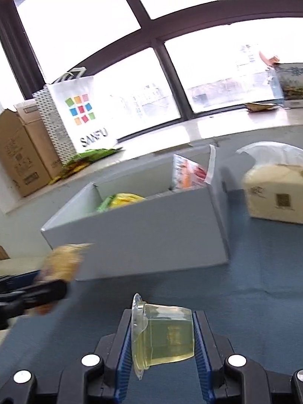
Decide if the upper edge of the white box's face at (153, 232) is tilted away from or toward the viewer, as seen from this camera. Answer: toward the viewer
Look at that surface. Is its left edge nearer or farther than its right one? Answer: farther
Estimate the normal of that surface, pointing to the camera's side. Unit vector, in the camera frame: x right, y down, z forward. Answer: [-0.25, 0.45, -0.86]
